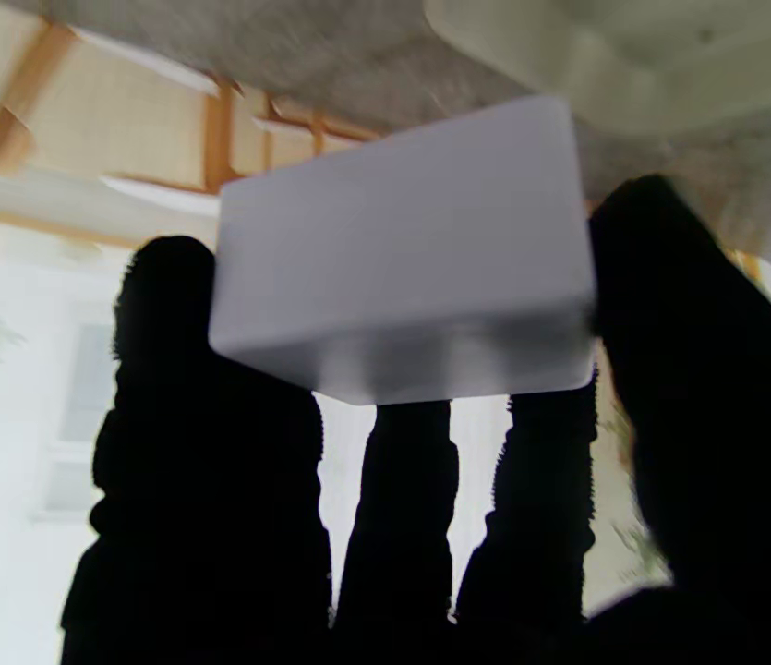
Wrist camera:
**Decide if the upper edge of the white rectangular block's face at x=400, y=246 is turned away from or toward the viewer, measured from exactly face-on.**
Away

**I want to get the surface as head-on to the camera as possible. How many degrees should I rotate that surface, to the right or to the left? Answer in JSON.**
{"turn": "right", "degrees": 18}

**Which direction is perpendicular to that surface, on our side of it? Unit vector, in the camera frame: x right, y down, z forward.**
[-0.31, -0.18, -0.93]

